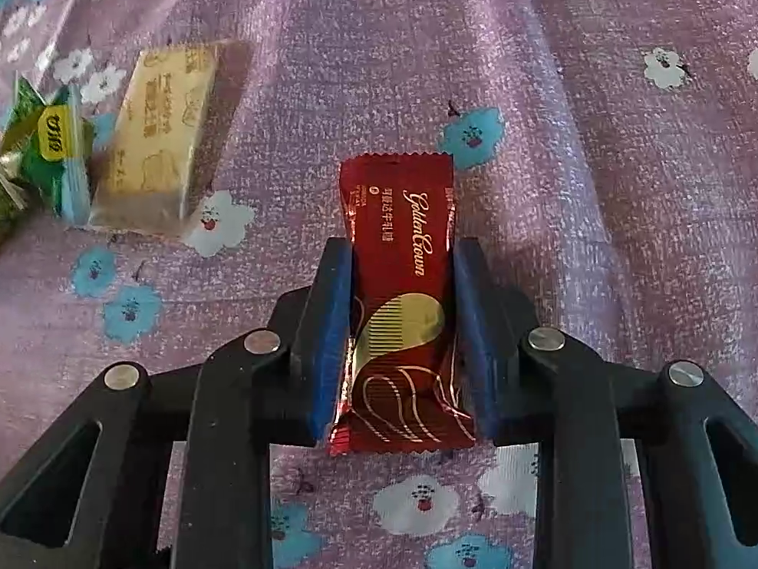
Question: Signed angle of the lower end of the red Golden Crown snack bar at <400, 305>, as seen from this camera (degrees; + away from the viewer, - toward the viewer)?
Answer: -12

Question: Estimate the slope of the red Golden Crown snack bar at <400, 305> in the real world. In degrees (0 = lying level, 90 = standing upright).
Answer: 3 degrees

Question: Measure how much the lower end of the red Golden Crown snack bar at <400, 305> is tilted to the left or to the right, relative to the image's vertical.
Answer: 1 degree right

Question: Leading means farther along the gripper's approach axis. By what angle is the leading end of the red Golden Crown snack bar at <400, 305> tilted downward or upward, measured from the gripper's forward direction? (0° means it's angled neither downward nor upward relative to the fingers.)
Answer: 43 degrees up

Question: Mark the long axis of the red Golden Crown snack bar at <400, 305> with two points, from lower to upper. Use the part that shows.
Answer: <402, 456> and <398, 152>

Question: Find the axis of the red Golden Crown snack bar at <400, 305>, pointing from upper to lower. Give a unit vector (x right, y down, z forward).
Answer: (0.00, 0.97, -0.23)

